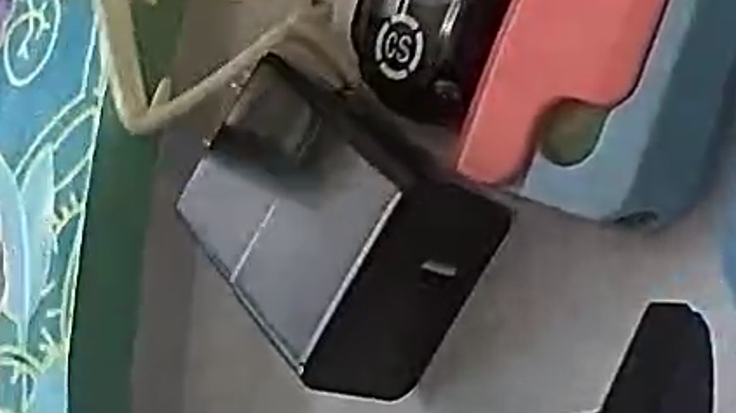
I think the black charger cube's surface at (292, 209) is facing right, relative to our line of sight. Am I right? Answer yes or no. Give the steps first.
Normal (right, down, forward): (-0.66, -0.23, -0.71)
Result: no
